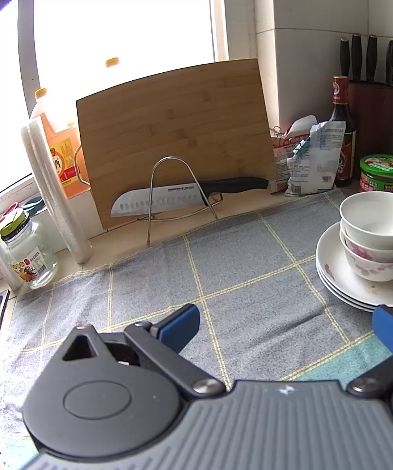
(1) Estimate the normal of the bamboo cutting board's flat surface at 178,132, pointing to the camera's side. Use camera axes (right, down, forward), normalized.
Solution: (0.09, 0.25, -0.96)
